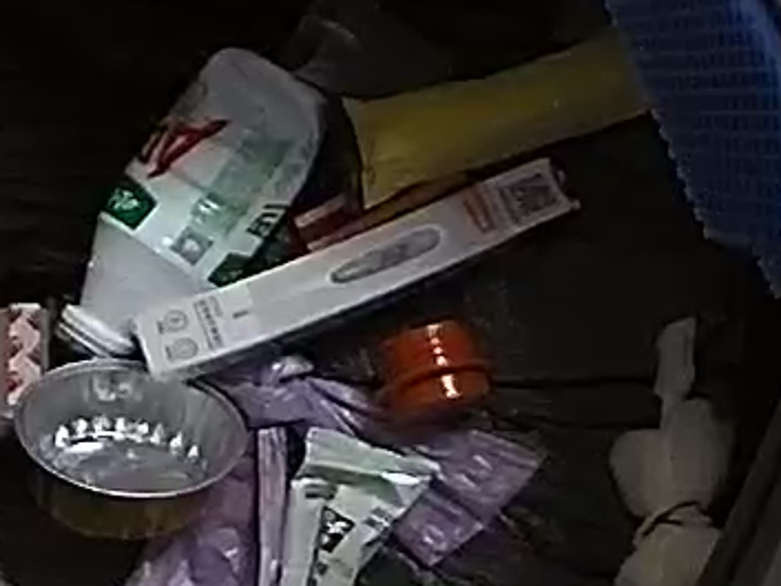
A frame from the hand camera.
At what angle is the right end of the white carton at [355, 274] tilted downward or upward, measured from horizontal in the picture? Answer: upward by 22 degrees
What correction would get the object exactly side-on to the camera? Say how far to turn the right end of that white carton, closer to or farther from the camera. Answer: 0 degrees
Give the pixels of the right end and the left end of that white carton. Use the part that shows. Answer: [562, 179] and [141, 353]
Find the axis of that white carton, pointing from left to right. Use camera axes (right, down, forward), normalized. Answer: (0.92, -0.40, 0.02)
